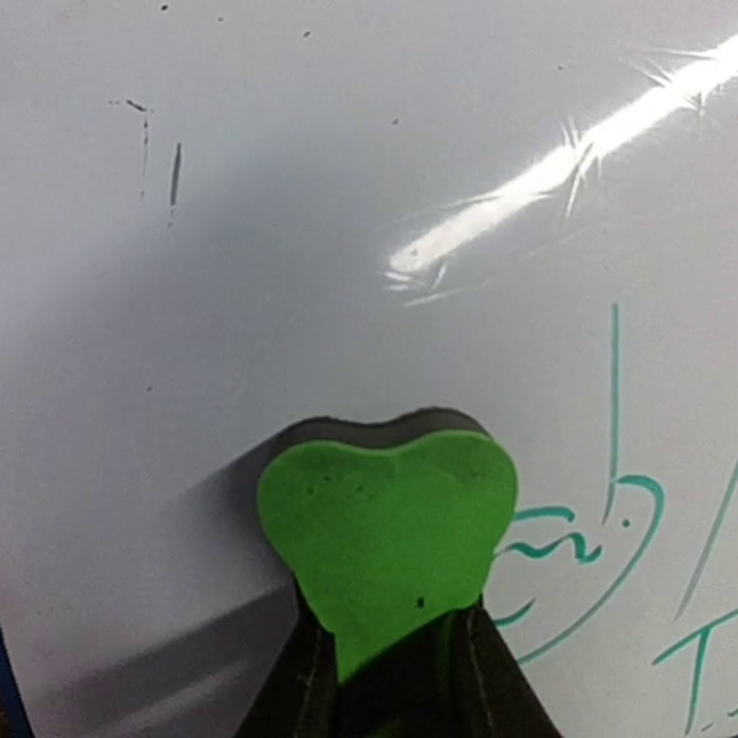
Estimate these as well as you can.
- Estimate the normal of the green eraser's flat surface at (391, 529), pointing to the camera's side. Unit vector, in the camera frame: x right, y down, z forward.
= (0.06, -0.01, -1.00)
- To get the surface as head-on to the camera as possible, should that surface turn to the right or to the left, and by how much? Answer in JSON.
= {"turn": "left", "degrees": 6}
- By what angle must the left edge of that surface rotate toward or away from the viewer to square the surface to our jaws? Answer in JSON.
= {"turn": "away", "degrees": 5}
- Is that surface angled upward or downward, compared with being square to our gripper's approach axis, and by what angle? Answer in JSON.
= {"direction": "up", "degrees": 30}
